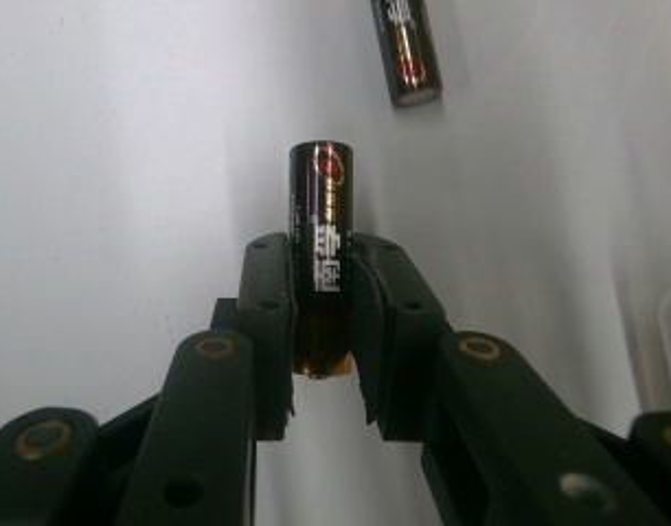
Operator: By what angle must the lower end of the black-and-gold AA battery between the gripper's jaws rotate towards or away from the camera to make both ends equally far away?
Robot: Turn it away from the camera by 3 deg
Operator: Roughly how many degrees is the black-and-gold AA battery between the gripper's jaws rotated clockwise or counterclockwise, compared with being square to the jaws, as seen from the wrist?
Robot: Clockwise by 1 deg
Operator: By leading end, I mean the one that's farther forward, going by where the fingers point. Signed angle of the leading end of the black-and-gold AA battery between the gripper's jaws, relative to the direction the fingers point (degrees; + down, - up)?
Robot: -69
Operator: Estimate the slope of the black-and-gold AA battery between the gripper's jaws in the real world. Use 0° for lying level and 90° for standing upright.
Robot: 0 deg
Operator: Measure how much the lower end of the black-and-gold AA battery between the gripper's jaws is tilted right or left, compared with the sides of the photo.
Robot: Left by 1 deg
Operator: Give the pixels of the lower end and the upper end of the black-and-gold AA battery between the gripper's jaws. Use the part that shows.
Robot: [320, 378] and [323, 141]
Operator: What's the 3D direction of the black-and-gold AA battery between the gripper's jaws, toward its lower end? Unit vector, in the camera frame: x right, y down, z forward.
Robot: x=-0.01, y=1.00, z=-0.05
